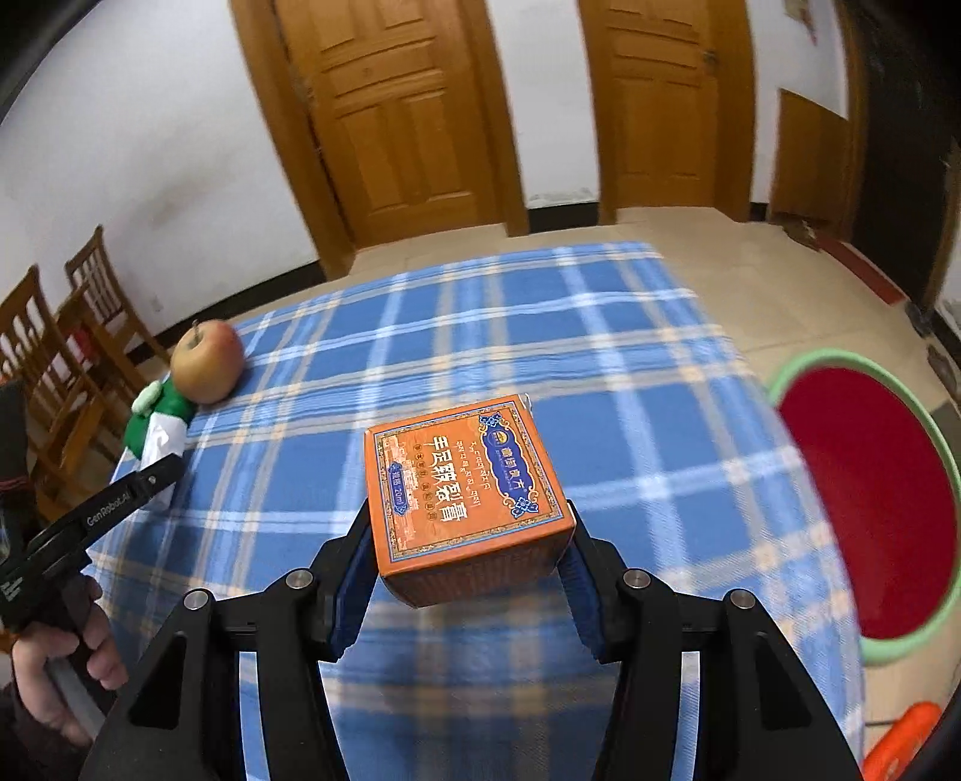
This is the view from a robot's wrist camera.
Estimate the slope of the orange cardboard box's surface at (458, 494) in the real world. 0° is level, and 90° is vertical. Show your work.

Normal (right, down, forward): x=-0.04, y=-0.68, z=-0.74
Up: x=-0.16, y=-0.68, z=-0.71
Result: 7 deg

